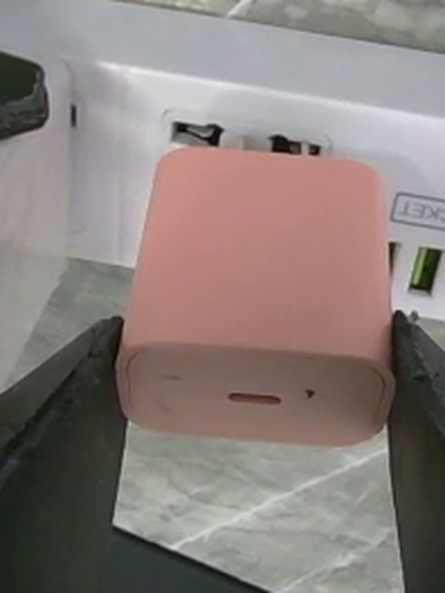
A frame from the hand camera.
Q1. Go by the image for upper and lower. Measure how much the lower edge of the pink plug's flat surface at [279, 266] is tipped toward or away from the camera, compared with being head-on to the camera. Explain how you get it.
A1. Normal (right, down, forward): (-0.01, -0.59, -0.80)
Result: toward by 38 deg

